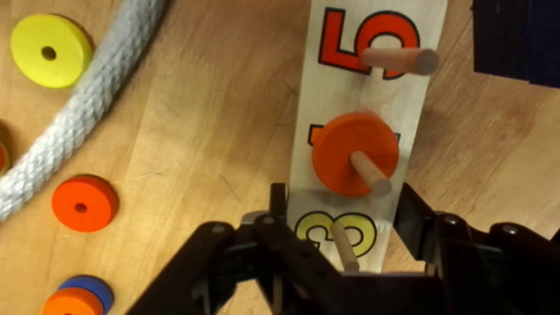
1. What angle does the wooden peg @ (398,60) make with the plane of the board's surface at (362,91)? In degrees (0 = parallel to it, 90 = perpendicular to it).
87°
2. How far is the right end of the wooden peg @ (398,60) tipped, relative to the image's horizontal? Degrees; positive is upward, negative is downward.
-7
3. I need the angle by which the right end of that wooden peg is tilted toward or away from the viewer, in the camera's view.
68° toward
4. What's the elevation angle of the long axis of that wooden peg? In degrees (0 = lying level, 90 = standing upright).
88°
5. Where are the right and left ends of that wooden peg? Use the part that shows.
(438,64) and (360,55)
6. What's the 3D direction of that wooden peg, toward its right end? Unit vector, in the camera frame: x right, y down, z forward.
(0.06, 0.33, -0.94)
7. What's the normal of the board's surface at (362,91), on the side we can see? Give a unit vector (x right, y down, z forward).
(0.00, 0.33, -0.94)
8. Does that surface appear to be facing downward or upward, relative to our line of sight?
down
